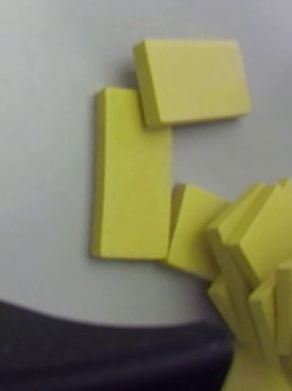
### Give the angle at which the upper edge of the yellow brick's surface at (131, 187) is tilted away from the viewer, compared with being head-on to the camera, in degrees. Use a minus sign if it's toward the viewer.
5

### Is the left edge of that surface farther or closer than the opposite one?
Closer.

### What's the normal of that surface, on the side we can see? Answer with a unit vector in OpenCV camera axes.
x=0.53, y=-0.07, z=-0.85

